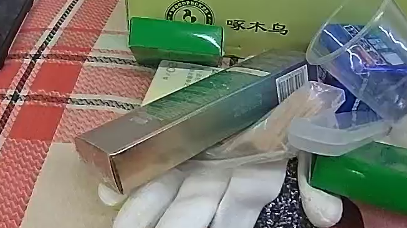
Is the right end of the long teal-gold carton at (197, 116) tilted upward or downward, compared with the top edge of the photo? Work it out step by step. Ends: right (305, 58); left (89, 175)
Result: Upward
